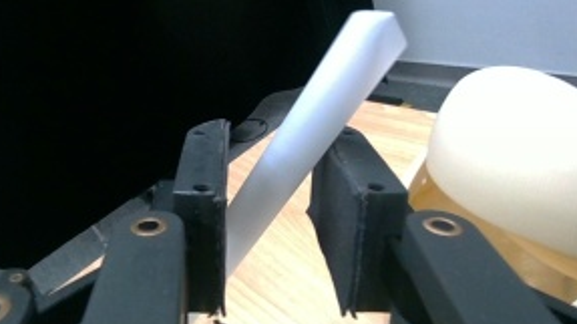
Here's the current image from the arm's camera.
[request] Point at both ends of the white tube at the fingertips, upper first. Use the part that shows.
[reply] (391, 13) and (216, 266)
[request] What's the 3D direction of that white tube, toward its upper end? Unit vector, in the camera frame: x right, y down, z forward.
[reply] (0.55, -0.79, -0.26)
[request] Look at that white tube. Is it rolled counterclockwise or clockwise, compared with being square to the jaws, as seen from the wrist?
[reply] clockwise
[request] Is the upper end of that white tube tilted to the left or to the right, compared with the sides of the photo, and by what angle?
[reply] 35 degrees to the right
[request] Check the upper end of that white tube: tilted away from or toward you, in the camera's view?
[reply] toward me
